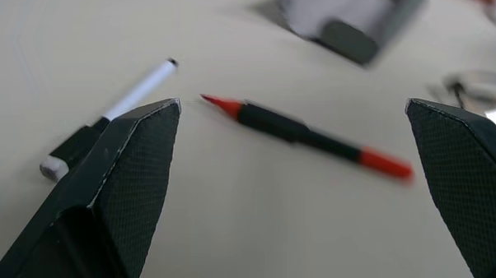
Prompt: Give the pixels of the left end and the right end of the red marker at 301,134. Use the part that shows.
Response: 200,96 and 412,174

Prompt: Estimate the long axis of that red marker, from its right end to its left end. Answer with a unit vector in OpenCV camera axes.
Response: [-0.92, -0.36, 0.15]

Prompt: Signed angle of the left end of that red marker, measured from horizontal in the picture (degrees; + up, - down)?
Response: 20

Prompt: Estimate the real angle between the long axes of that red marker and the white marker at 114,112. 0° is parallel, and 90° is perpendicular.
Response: 88 deg

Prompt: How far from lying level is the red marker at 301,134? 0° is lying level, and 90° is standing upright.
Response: 1 deg

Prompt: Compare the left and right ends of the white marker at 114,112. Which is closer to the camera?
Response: The left end

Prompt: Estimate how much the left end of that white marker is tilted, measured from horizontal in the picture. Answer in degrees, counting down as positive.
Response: 40

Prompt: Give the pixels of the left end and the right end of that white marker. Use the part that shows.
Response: 41,173 and 176,61

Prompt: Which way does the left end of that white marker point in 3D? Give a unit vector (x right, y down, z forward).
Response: [-0.39, 0.64, -0.67]

